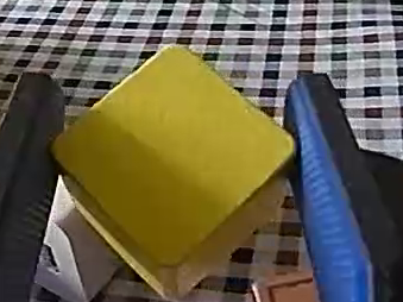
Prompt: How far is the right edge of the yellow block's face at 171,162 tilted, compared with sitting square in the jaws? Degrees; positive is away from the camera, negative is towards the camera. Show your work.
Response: Normal (right, down, forward): (0.00, -0.33, -0.94)
Line between the fingertips: (1.00, -0.01, 0.05)
Result: -2

